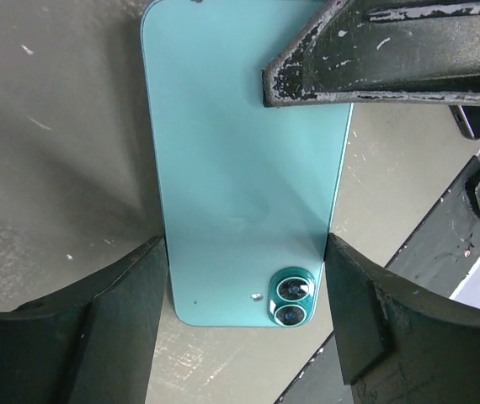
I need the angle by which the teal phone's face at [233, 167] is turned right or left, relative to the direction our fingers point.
Right by 2 degrees

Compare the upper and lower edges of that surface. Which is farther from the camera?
The lower edge

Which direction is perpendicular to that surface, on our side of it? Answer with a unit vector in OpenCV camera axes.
(0.01, 0.45, -0.89)

